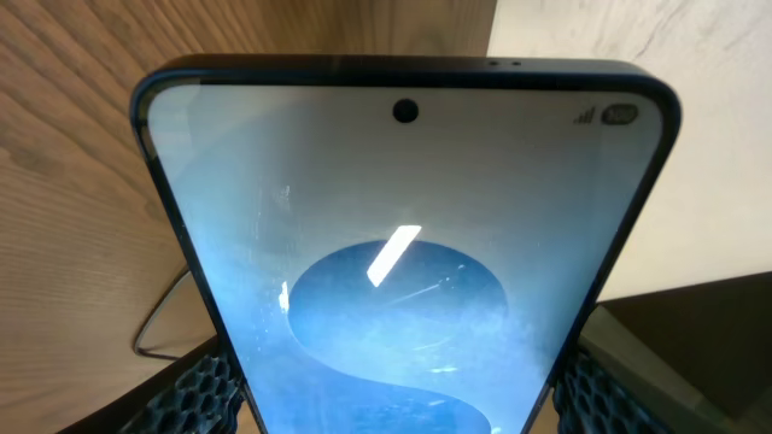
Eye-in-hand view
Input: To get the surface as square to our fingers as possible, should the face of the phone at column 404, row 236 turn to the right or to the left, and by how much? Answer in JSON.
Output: {"turn": "right", "degrees": 2}
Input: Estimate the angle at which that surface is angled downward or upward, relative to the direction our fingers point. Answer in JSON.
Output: {"direction": "down", "degrees": 7}
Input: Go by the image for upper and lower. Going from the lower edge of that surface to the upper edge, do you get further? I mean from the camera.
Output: no
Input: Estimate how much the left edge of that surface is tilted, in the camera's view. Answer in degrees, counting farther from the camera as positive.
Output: 0
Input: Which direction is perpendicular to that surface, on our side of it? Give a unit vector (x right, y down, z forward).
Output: [-0.04, 0.55, -0.84]
